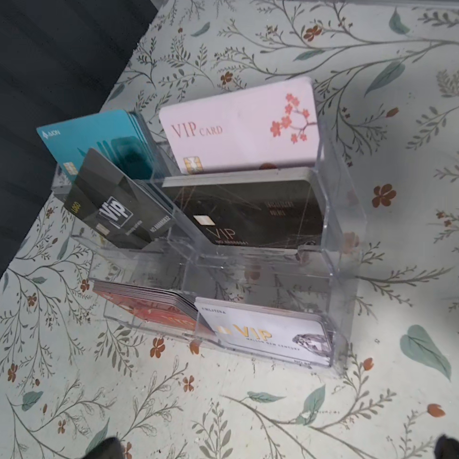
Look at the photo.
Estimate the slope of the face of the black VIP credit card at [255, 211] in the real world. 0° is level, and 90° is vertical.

76°

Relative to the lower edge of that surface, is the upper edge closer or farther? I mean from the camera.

closer

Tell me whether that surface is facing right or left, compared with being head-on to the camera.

left

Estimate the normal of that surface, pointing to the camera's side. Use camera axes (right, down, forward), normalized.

x=-0.37, y=0.80, z=-0.47

